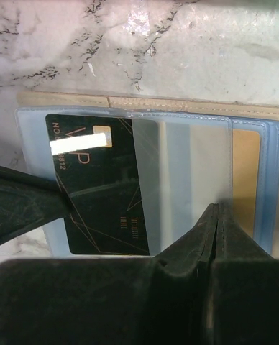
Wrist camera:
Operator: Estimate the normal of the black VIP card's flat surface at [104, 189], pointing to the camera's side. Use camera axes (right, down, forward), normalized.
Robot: [-0.27, 0.40, -0.88]
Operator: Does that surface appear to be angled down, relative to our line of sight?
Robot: Yes.
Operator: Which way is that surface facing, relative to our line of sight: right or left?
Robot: Left.
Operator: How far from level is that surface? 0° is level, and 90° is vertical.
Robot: 14°.
